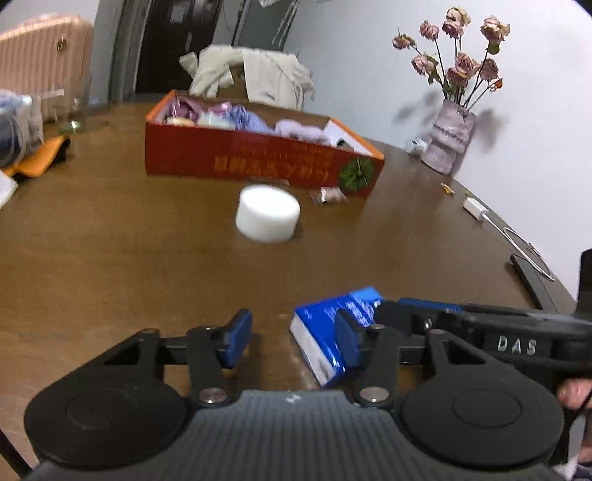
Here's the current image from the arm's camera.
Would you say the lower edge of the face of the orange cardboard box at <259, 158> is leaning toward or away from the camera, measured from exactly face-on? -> away
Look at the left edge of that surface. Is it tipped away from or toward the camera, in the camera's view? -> toward
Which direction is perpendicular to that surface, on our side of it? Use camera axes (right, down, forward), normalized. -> (0.24, 0.67, -0.70)
